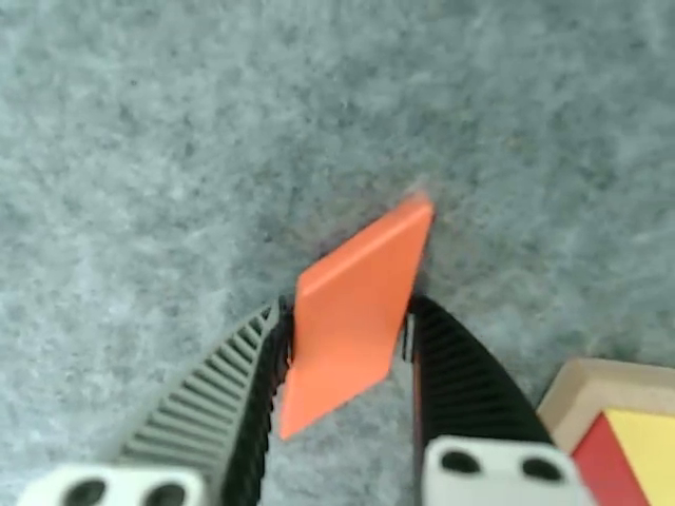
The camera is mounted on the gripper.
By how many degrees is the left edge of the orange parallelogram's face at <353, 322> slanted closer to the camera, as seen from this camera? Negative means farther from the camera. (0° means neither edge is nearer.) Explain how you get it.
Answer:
Normal (right, down, forward): [0.07, 0.54, -0.84]
Result: 8
